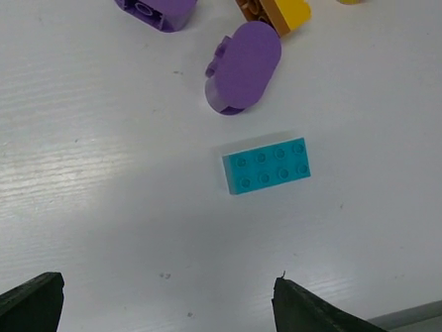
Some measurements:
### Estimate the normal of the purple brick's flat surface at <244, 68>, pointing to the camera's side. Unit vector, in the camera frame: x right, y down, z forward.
(0.25, -0.03, -0.97)

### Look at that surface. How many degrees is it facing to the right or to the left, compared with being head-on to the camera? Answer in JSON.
{"direction": "right", "degrees": 18}

